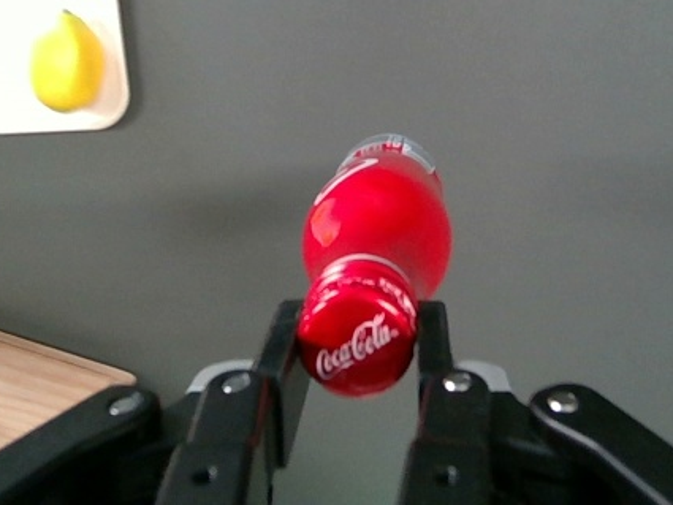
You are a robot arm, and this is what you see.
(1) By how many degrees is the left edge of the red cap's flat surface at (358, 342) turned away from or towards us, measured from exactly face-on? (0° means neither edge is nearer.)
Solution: 0 degrees.
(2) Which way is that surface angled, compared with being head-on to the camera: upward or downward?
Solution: Downward.
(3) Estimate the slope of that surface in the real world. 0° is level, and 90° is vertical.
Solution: 5 degrees.
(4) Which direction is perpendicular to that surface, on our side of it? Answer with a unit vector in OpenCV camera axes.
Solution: [-0.04, 0.30, -0.95]
